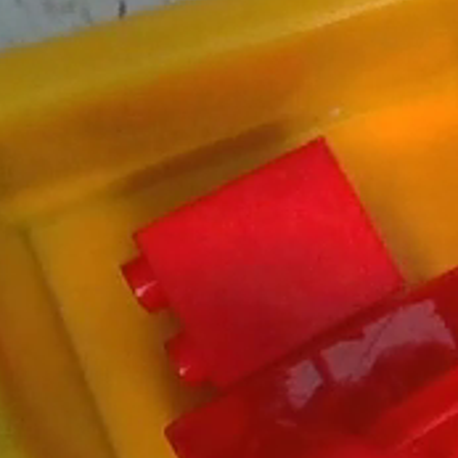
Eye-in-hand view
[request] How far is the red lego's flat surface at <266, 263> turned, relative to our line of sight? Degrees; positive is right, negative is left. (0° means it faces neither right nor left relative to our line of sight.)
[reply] 2
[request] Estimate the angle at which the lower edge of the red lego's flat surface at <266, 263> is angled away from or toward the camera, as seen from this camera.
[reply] 4 degrees toward the camera
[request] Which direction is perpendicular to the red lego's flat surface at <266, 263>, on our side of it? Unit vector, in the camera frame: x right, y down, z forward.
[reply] (0.00, -0.11, -0.99)
